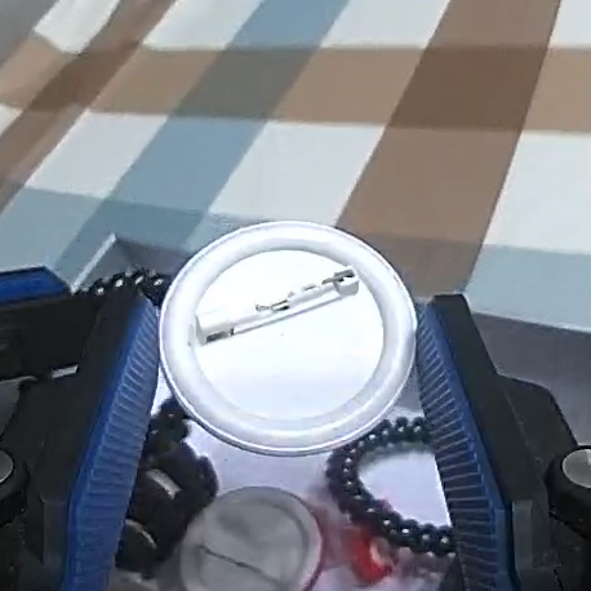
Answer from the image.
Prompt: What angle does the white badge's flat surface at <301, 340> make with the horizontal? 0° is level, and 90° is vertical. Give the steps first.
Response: Normal (right, down, forward): (-0.22, -0.41, -0.88)
Up: (-0.30, -0.62, -0.72)
Result: 16°

